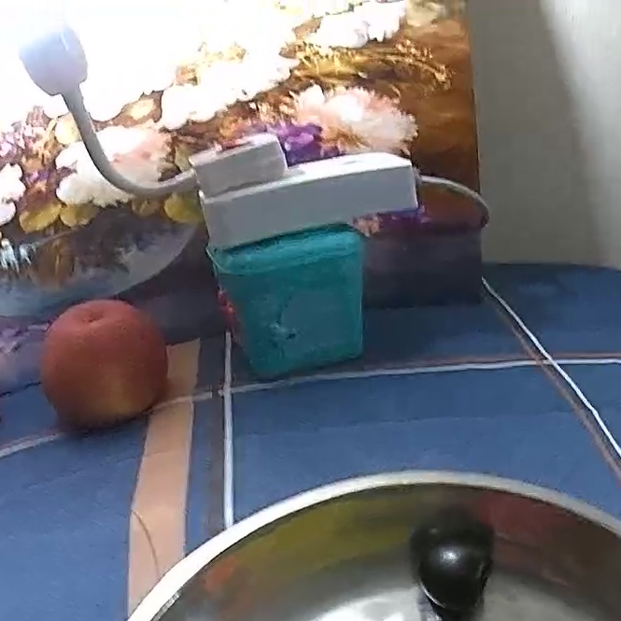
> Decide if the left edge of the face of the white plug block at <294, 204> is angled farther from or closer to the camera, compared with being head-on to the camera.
Closer to the camera.
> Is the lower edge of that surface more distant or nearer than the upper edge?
More distant.
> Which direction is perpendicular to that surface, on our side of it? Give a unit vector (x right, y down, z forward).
[0.24, 0.36, -0.90]
